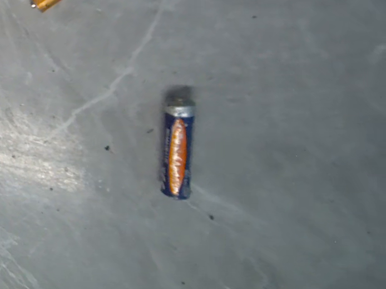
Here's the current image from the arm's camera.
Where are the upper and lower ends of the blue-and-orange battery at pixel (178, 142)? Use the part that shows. (181, 88) and (174, 197)
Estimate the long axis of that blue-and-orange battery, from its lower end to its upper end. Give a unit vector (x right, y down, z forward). (0.13, -0.92, -0.38)
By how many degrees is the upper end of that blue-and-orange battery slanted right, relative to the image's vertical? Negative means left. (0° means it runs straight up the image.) 4
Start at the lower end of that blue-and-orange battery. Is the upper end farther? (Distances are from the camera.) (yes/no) No
